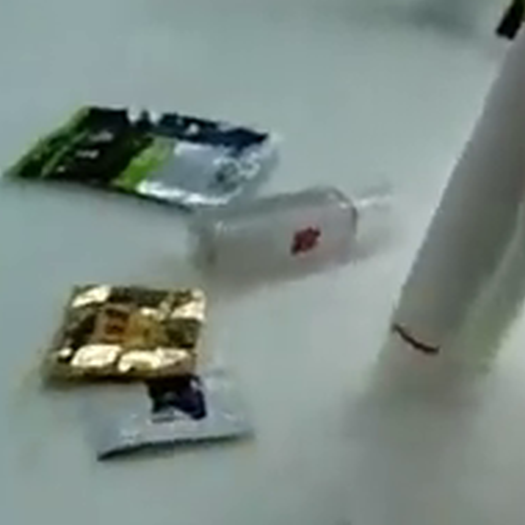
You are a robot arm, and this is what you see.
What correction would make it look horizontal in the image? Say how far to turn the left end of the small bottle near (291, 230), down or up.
turn it up by 9 deg
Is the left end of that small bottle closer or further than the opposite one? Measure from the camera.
closer
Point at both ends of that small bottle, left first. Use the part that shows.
(191, 248) and (392, 216)
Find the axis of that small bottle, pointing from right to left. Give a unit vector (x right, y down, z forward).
[-0.88, 0.19, -0.45]
